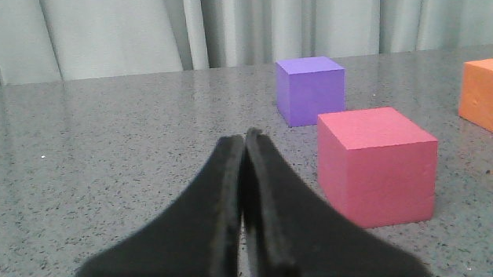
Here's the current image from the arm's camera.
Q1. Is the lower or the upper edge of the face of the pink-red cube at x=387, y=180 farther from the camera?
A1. The lower edge

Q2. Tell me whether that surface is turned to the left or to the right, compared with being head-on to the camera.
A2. To the right

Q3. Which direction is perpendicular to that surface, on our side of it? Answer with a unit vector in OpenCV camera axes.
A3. [0.11, 0.42, -0.90]

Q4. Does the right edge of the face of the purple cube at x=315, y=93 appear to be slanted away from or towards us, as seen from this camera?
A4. Away from us

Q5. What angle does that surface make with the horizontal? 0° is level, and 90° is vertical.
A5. 90°

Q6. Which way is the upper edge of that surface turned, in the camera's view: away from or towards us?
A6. Towards us

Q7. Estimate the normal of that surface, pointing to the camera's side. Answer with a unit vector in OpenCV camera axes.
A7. [0.15, 0.43, -0.89]

